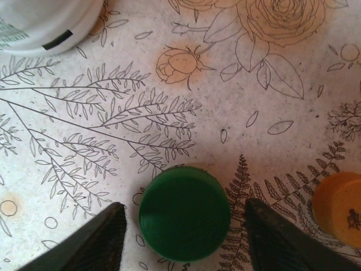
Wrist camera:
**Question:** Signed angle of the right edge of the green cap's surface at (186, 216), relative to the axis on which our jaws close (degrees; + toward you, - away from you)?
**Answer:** 1

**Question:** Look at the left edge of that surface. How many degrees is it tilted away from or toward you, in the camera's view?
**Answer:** 1° away

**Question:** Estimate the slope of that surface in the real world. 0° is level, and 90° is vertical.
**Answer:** 2°

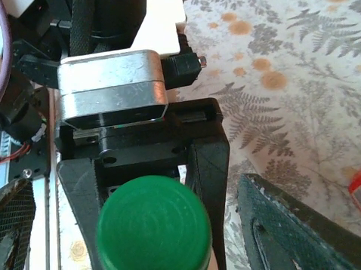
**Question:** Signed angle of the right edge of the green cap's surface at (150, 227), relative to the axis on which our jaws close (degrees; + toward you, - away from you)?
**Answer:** 5

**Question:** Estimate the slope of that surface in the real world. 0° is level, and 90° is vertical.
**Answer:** 8°

